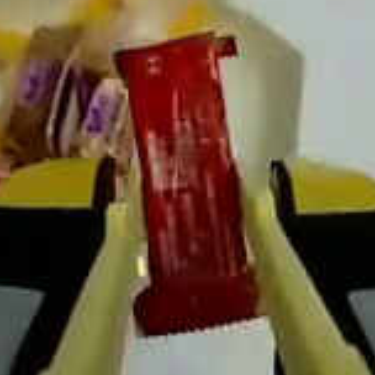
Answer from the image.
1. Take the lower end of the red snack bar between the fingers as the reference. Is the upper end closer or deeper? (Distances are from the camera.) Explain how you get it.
Ends: upper (176, 38); lower (209, 329)
Axis, lower to upper (right, down, forward): x=-0.10, y=-0.99, z=0.14
Result: Deeper.
